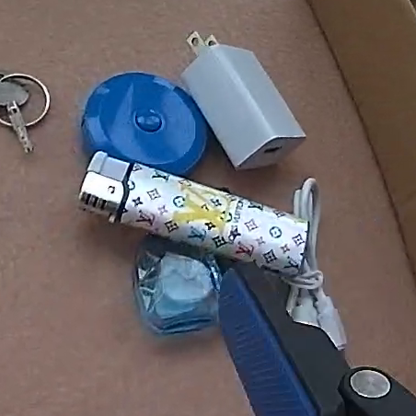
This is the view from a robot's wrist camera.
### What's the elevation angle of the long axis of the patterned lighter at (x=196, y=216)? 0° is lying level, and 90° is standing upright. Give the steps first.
Ends: right (x=307, y=253); left (x=84, y=176)
Axis, left to right (right, down, forward): [0.94, 0.33, 0.08]
Up: [0.34, -0.42, -0.84]
Result: 6 deg

